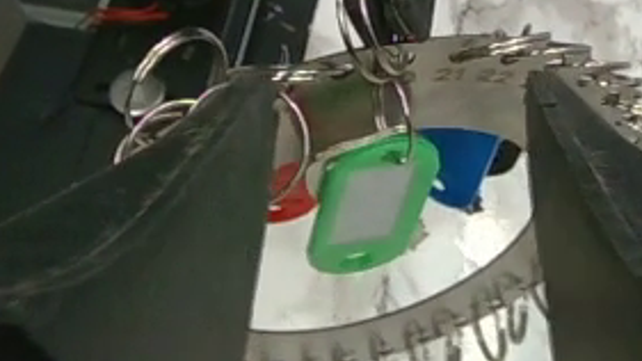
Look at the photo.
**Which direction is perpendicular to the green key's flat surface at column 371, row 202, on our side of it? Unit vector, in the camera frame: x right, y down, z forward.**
x=0.28, y=0.74, z=-0.61

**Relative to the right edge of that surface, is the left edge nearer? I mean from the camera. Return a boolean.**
True

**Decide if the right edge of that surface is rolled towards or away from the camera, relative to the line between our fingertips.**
Away.

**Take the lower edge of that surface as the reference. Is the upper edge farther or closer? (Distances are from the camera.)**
Closer.

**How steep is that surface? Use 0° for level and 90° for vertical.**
77°.

